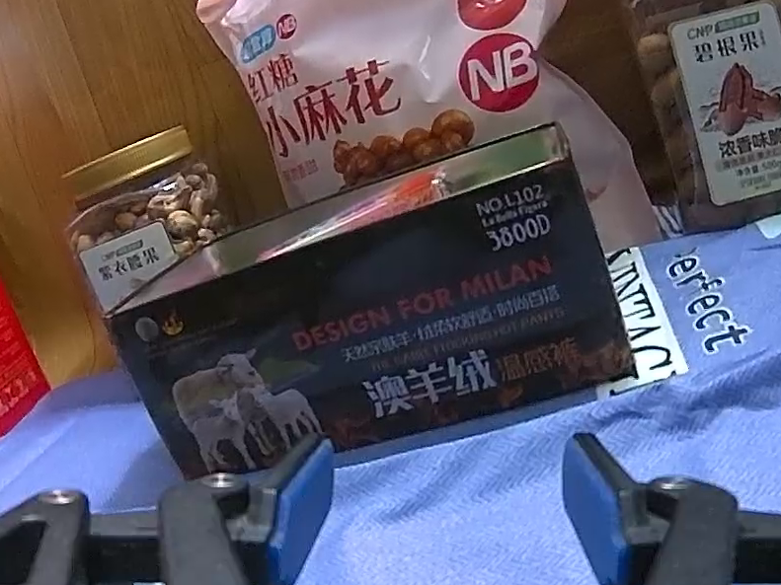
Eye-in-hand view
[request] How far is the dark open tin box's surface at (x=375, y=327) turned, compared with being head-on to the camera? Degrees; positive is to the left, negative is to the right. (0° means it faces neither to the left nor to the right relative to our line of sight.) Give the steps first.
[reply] Normal (right, down, forward): (-0.15, 0.32, -0.93)
Result: 10
